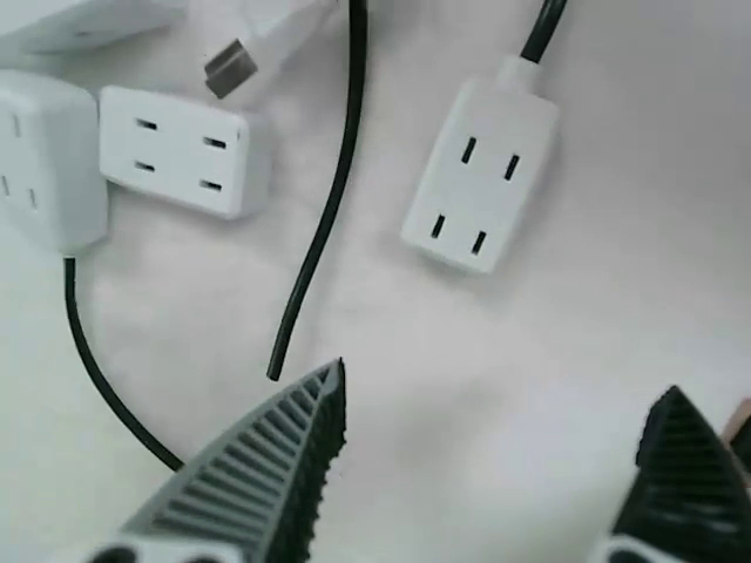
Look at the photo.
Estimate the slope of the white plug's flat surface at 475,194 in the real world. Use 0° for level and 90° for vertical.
3°

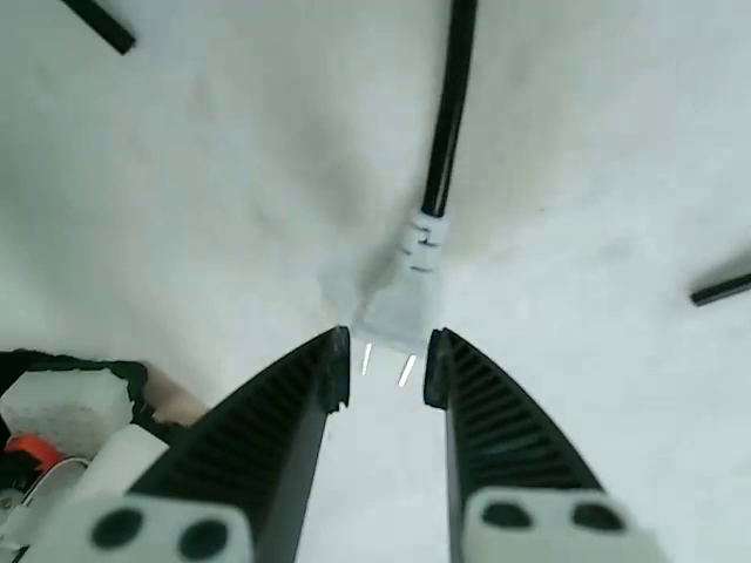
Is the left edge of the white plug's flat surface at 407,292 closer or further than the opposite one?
Further

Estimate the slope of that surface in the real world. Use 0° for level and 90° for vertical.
4°

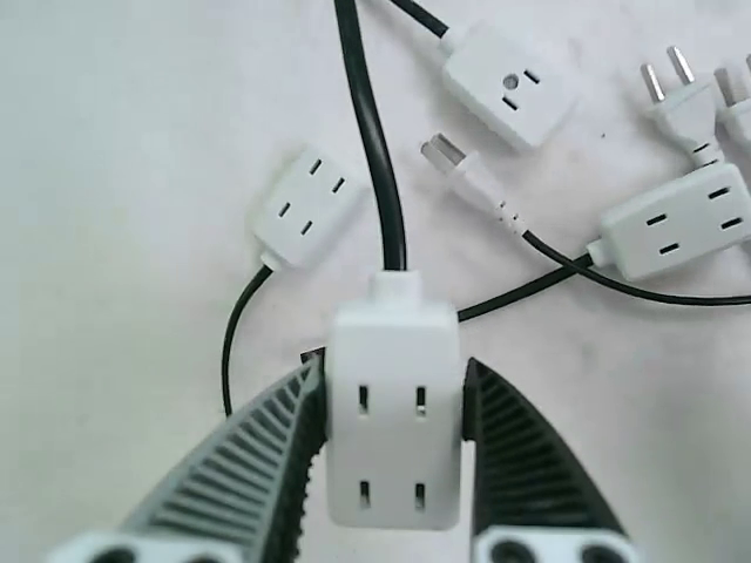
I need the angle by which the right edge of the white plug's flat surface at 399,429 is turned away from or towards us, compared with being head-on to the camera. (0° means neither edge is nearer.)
Towards by 3°

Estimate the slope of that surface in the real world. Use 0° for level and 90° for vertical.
4°

